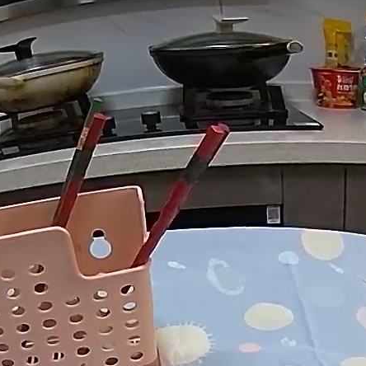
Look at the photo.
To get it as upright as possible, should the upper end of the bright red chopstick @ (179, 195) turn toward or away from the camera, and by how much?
turn it 19° away from the camera
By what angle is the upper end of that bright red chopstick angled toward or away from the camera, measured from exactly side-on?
32° toward the camera
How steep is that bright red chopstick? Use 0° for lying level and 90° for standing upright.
56°
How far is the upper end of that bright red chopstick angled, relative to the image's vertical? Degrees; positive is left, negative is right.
-31
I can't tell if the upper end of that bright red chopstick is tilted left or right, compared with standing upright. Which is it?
right
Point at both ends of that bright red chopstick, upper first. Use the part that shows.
(222, 123) and (136, 267)
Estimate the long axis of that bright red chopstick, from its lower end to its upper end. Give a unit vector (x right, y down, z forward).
(0.44, -0.75, -0.50)
